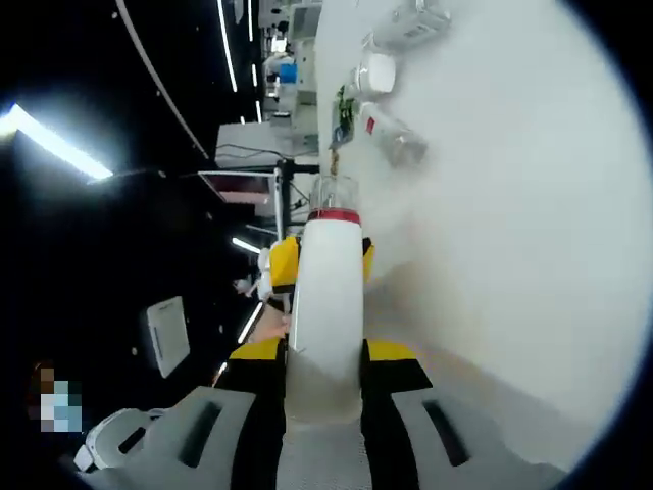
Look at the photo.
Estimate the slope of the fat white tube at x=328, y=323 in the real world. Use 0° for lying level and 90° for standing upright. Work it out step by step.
Ends: lower x=318, y=424; upper x=336, y=219
Axis, upper to lower (right, down, forward): x=-0.08, y=0.92, z=-0.38
Up: x=-0.98, y=0.03, z=-0.19
Result: 11°

